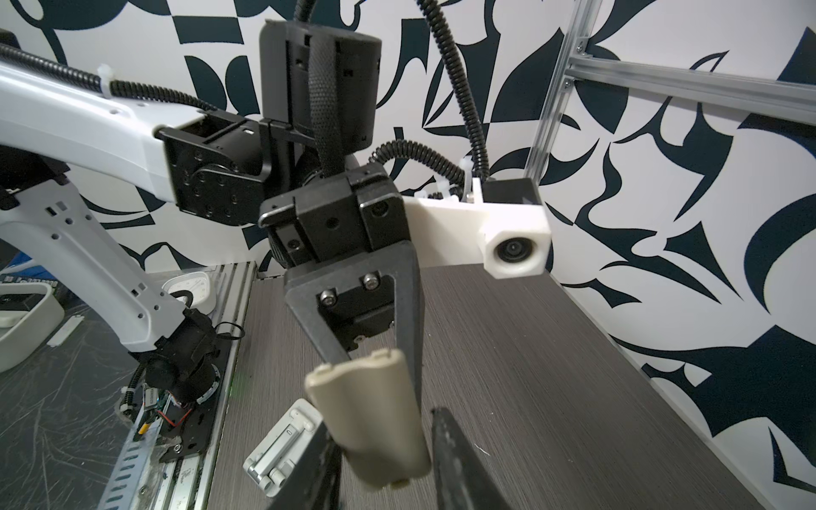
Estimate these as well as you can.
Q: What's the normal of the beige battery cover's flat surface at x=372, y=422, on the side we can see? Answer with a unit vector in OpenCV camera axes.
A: (0.19, 0.42, -0.89)
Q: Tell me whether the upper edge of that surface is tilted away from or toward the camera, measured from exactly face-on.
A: toward
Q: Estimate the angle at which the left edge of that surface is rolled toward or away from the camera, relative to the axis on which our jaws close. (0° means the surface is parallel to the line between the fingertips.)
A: toward by 7°
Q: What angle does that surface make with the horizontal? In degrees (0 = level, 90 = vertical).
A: 78°
